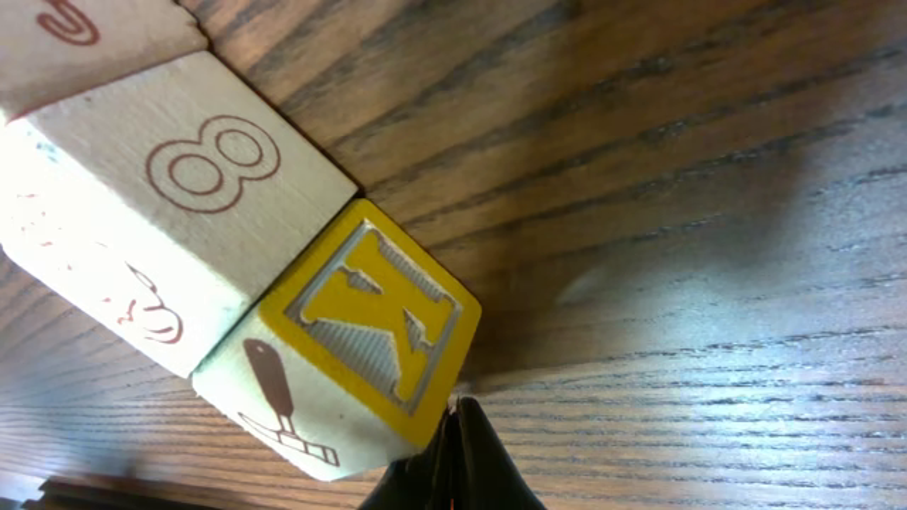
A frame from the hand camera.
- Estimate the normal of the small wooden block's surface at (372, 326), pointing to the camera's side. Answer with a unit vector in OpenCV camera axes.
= x=0.65, y=-0.38, z=-0.66
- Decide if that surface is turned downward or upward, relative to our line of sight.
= Up
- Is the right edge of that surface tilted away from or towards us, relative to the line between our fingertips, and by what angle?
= 40° away
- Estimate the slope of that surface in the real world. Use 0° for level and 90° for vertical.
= 86°
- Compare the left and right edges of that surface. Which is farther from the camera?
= Right
